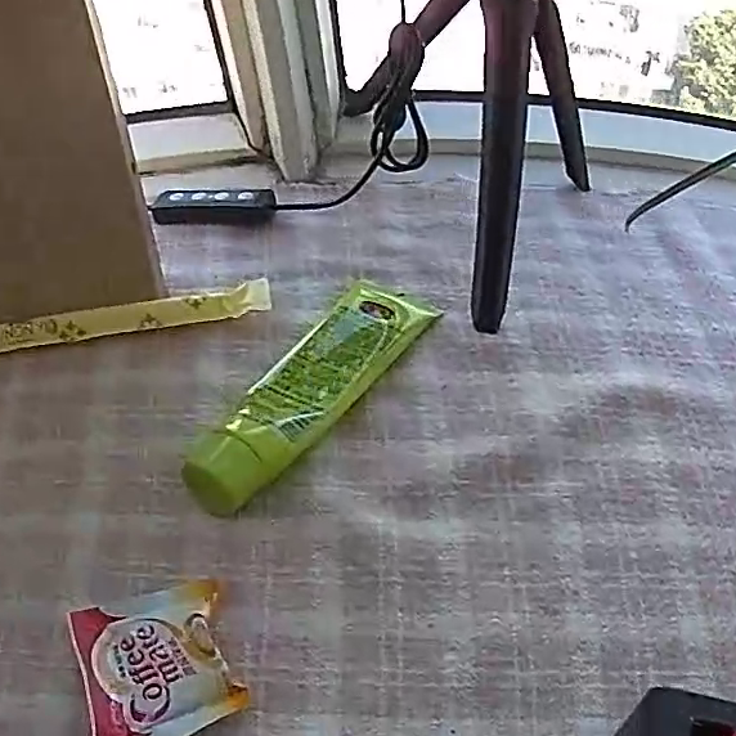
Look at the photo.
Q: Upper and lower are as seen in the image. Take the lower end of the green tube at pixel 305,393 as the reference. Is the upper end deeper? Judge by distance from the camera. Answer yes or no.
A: Yes
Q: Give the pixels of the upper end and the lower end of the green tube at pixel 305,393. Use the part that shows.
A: 409,281 and 201,506
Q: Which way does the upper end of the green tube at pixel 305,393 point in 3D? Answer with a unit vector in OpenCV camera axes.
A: [0.48, -0.55, 0.69]
